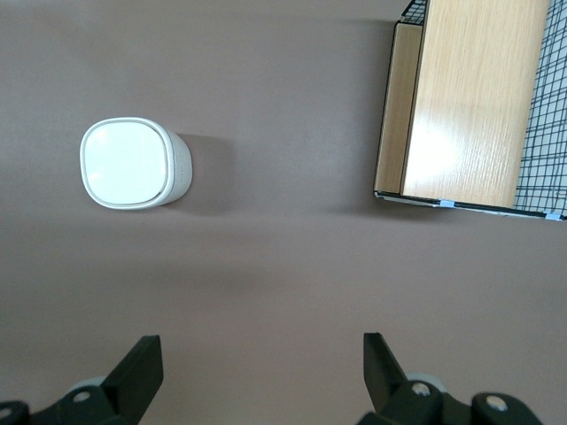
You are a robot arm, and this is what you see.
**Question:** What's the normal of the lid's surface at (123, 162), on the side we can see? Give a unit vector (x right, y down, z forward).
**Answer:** x=-0.01, y=0.10, z=-0.99

